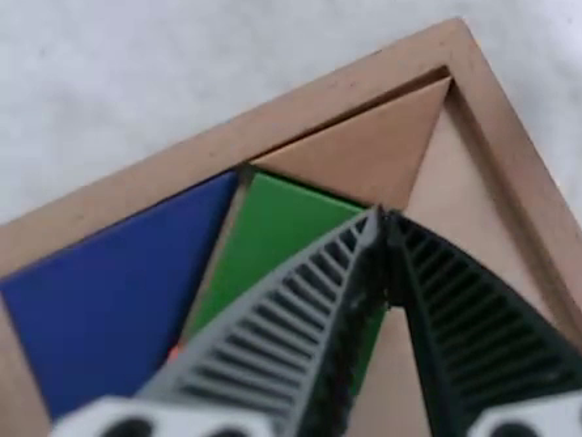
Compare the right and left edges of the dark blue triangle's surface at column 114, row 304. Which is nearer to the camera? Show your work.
Normal (right, down, forward): [-0.08, -0.10, -0.99]
Result: Right
